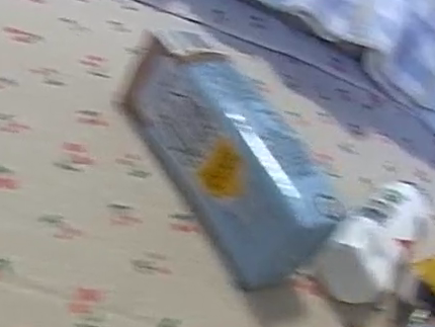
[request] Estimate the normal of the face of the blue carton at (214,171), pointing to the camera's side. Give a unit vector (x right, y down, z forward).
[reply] x=-0.69, y=0.09, z=-0.72
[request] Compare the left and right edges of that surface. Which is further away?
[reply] the left edge
